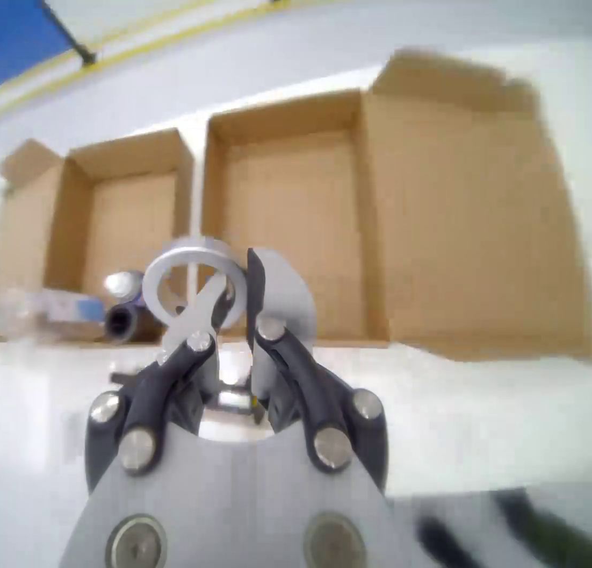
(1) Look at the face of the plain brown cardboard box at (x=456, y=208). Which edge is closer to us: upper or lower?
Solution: Lower
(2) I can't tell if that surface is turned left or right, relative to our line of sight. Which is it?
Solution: Right
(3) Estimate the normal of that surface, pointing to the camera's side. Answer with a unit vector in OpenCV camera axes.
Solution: [0.24, -0.18, -0.95]
